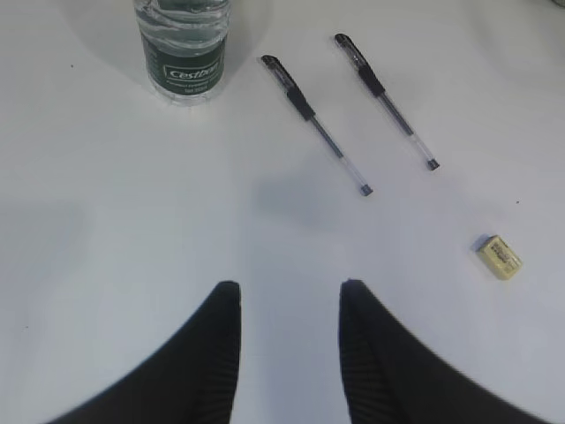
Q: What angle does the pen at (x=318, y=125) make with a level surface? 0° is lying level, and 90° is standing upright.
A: 2°
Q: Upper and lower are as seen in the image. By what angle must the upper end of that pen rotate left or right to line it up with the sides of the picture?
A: Turn it 37° right
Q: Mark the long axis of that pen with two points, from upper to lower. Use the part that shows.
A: (x=264, y=54) and (x=370, y=194)
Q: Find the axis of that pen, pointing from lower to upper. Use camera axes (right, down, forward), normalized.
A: (-0.60, -0.80, 0.03)
